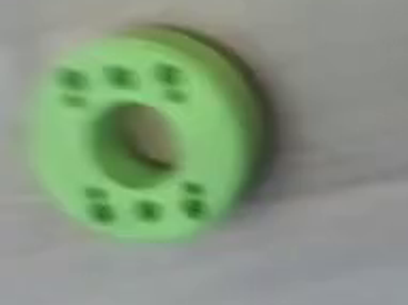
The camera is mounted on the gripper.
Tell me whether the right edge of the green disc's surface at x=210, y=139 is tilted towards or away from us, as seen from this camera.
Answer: towards
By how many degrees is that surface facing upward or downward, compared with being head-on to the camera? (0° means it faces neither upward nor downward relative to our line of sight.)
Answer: 26 degrees down
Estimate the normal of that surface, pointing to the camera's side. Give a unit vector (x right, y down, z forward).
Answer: [-0.48, 0.40, -0.78]
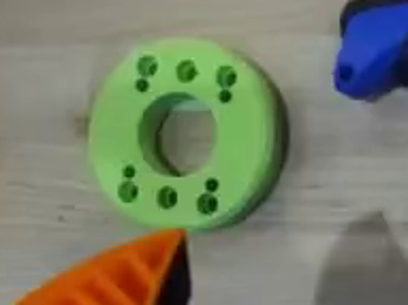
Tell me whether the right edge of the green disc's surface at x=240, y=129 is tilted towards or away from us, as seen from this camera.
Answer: towards
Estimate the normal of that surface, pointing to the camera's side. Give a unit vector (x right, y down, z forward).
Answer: [-0.38, -0.09, -0.92]
